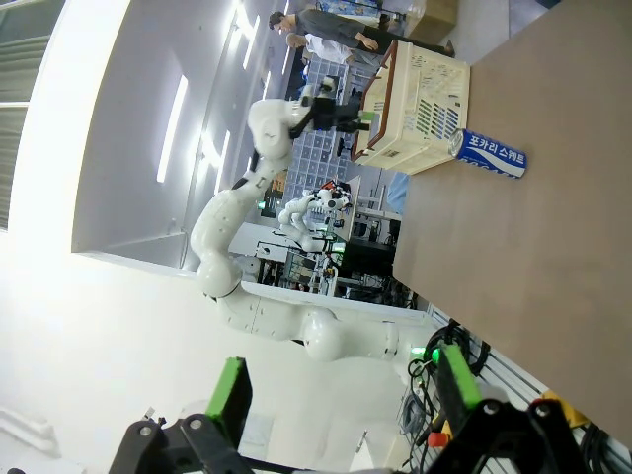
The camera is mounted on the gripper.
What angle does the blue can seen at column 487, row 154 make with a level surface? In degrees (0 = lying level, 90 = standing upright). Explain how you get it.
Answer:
Ends: right column 526, row 168; left column 449, row 141
Axis, left to right (right, down, forward): (0.98, 0.22, 0.03)
Up: (-0.98, -0.18, -0.05)
Result: 88 degrees.
